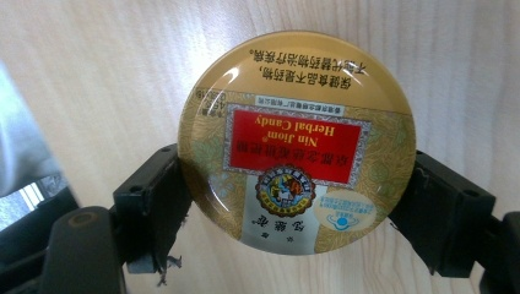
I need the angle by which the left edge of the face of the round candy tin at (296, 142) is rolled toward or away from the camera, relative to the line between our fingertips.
7° away.

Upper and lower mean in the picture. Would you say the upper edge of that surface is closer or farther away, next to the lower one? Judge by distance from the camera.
Closer.

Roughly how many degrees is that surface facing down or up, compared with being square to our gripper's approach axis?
1° down.

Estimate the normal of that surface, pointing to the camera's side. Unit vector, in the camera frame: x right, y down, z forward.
(-0.11, 0.30, -0.95)

